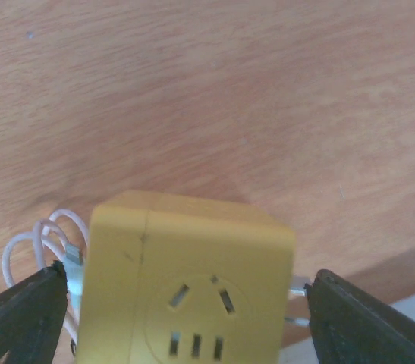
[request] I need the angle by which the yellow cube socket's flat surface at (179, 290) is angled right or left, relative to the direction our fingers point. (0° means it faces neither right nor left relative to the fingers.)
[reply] 0 degrees
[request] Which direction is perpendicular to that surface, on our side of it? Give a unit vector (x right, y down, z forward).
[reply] (0.06, 0.02, -1.00)
